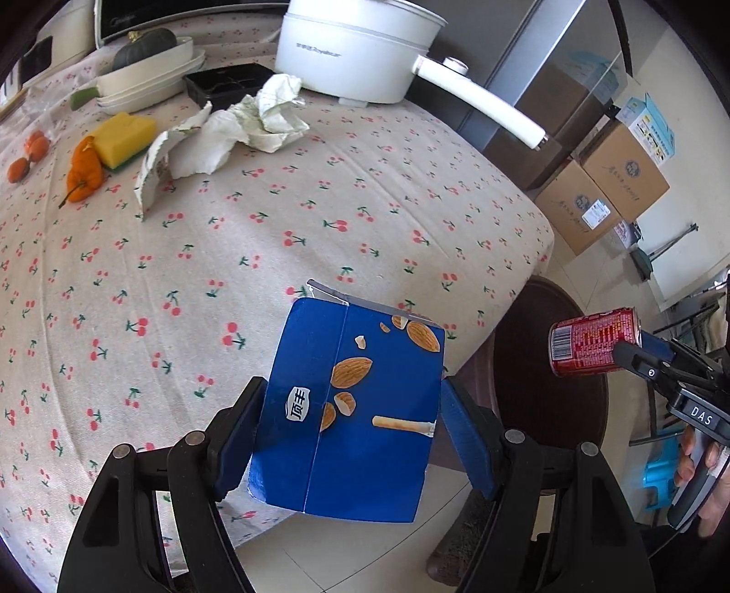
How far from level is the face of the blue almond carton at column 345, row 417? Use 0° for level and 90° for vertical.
4 degrees
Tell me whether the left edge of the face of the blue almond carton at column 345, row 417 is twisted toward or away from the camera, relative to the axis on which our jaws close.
toward
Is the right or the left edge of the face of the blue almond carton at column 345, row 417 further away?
right
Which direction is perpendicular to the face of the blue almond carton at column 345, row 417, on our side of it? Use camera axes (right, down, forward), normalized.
x=0.26, y=-0.40, z=-0.88
